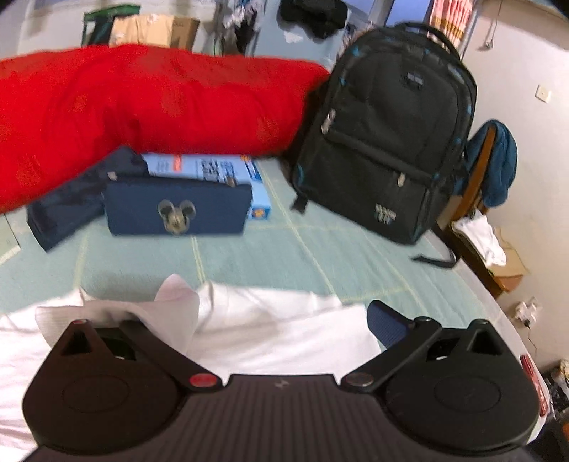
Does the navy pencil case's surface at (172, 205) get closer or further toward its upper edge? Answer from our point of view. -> closer
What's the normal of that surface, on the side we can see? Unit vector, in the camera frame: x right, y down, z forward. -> (0.37, 0.46, -0.81)
